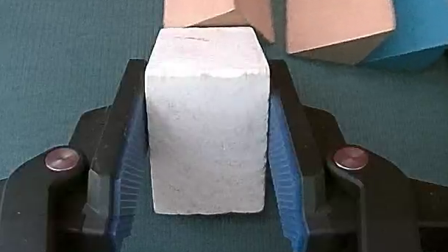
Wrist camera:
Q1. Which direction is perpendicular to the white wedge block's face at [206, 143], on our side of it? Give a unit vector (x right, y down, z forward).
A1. [0.05, 0.37, -0.93]

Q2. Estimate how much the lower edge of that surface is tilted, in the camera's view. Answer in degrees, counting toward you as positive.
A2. -24

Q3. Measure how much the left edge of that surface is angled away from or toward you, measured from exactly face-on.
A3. 1° toward me

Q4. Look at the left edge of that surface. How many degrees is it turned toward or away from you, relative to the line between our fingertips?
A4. 1° toward me

